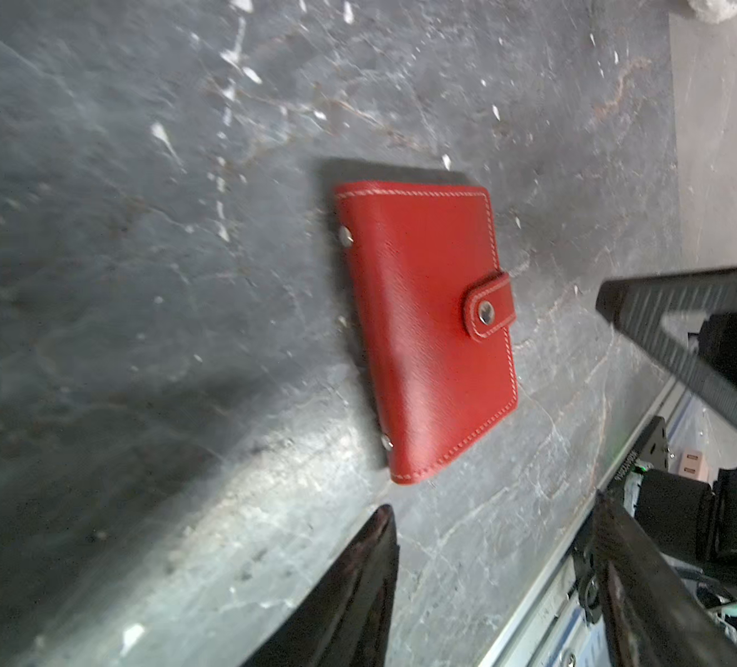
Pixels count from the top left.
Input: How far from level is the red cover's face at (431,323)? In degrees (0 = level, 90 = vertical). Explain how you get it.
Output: Normal (right, down, forward): (0.51, 0.06, -0.86)
Up: (0.52, 0.04, -0.86)
Result: 1°.
